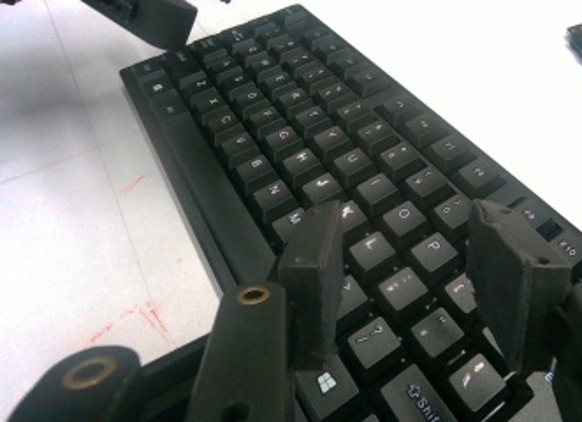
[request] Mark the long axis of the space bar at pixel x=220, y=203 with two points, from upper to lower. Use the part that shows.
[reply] x=172, y=118 and x=263, y=280
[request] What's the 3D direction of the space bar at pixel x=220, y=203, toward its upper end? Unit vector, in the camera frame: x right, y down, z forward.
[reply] x=-0.45, y=-0.66, z=0.60
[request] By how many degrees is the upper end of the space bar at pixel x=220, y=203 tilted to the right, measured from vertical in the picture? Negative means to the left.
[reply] -29
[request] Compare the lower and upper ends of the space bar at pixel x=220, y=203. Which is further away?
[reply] Upper
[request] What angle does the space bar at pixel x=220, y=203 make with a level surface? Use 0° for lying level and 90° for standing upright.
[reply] 0°
